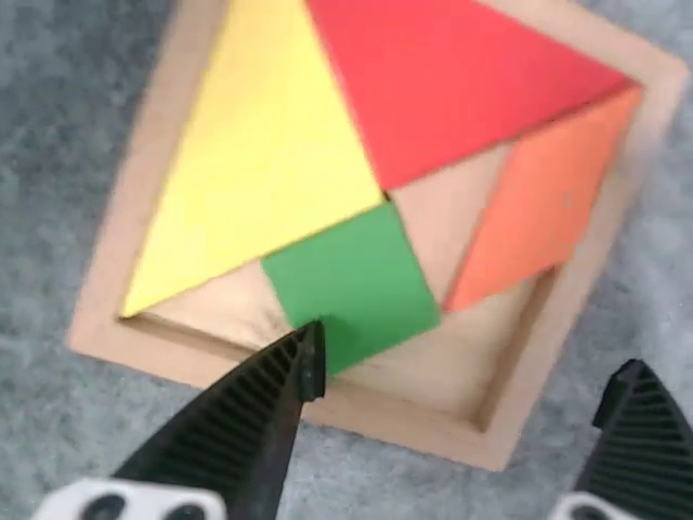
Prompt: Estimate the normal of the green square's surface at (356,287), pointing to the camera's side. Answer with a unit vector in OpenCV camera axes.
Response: [0.13, 0.16, -0.98]

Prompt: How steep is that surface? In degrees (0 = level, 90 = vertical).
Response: 2 deg

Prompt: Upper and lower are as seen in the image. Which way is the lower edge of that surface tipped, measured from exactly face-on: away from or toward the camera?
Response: Away from the camera

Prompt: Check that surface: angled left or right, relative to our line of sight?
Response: Right

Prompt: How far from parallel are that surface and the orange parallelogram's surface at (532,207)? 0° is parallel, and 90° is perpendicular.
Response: 3 deg

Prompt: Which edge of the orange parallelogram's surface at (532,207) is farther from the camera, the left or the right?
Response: The right edge

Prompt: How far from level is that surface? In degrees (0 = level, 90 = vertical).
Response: 4 deg

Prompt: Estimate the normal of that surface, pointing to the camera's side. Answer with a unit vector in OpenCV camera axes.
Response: [0.09, 0.15, -0.99]

